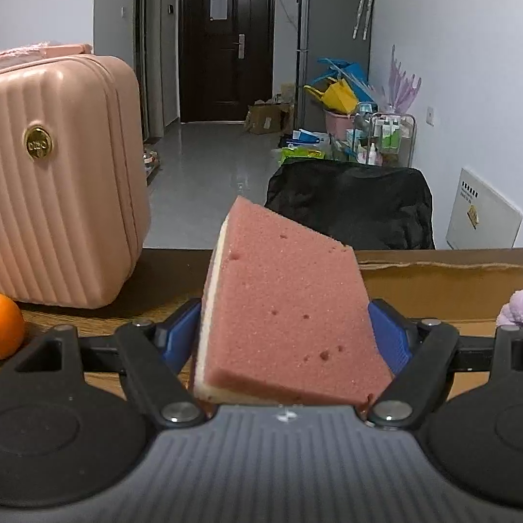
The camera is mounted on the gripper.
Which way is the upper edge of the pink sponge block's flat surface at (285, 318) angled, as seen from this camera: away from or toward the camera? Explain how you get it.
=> Normal (right, down, forward): [0.38, -0.72, -0.58]
Result: Away from the camera.
